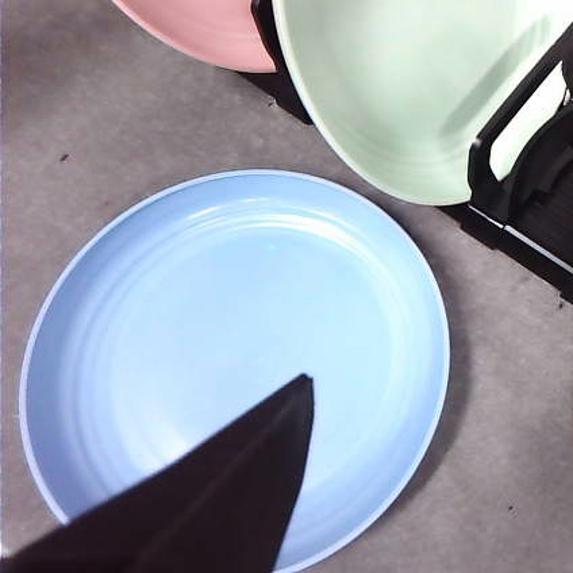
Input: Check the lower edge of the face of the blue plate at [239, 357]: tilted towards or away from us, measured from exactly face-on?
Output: towards
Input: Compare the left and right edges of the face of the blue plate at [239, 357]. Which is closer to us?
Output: right
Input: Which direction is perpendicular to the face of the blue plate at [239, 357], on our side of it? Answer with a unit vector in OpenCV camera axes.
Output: x=-0.18, y=-0.33, z=-0.92
